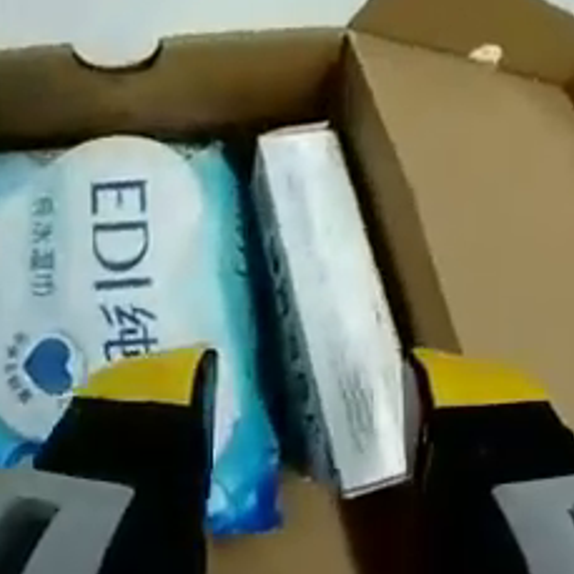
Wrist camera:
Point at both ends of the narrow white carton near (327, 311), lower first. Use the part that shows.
(365, 492) and (290, 127)
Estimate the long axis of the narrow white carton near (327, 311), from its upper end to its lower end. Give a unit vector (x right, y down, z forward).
x=0.17, y=0.96, z=-0.22
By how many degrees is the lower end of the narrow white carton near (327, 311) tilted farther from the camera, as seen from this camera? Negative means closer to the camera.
-11
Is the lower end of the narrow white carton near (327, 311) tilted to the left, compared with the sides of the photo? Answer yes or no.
No
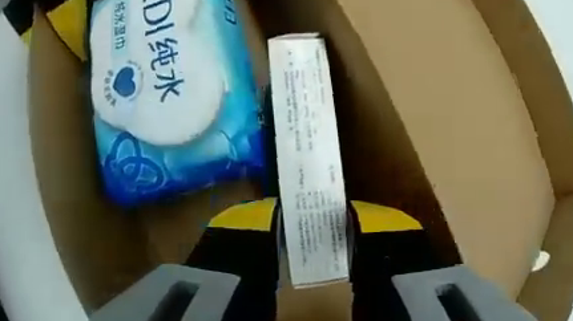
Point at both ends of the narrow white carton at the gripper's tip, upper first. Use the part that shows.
(296, 34) and (322, 285)
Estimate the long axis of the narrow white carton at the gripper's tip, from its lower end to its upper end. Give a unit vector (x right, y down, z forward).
x=-0.09, y=-0.99, z=0.06
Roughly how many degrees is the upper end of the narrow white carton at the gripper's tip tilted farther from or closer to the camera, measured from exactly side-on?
4 degrees farther from the camera
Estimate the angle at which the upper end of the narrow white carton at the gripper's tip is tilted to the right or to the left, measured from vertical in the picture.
6 degrees to the left
